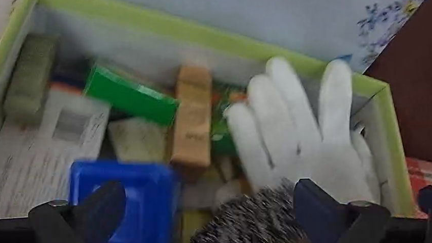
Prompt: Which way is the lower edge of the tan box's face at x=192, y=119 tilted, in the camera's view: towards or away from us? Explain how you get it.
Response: Normal (right, down, forward): [0.37, -0.53, -0.76]
Result: Towards

